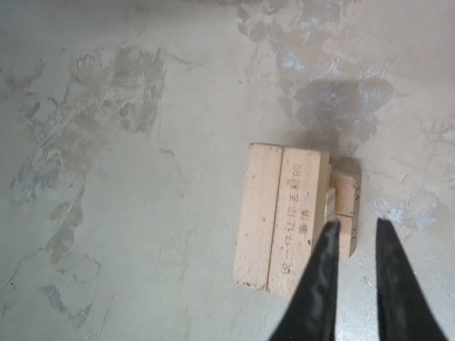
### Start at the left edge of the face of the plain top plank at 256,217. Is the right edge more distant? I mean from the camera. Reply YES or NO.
NO

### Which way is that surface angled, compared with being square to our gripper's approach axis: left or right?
Left

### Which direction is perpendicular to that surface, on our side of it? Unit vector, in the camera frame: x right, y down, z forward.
(-0.64, 0.06, -0.76)

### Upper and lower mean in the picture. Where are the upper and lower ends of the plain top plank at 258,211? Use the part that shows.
265,144 and 249,290

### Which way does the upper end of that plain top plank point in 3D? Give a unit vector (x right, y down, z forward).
(0.08, -0.99, -0.15)

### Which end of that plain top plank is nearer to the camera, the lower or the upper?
Upper

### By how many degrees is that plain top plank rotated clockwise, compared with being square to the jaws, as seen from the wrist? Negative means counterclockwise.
6

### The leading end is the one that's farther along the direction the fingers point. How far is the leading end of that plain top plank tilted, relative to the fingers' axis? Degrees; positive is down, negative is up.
-54

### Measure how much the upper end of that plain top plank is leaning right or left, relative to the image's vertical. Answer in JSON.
{"direction": "right", "degrees": 7}

